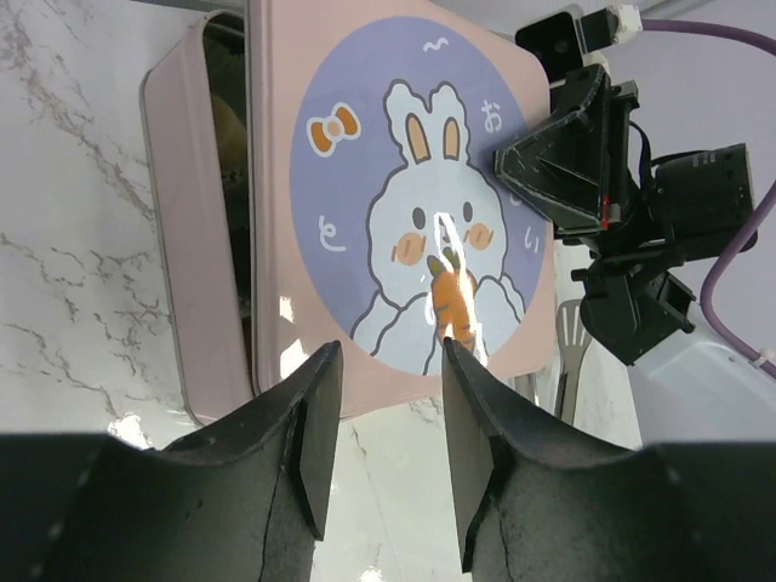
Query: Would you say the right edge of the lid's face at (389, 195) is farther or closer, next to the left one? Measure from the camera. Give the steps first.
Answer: Normal (right, down, forward): (0.62, 0.01, -0.79)
Result: farther
